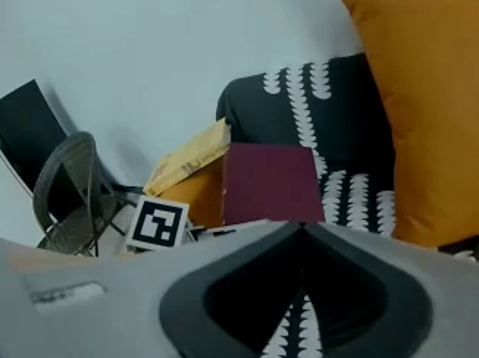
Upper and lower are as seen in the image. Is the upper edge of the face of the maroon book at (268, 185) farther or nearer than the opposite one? farther
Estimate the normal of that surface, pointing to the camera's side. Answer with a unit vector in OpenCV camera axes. (-0.01, -0.43, -0.90)
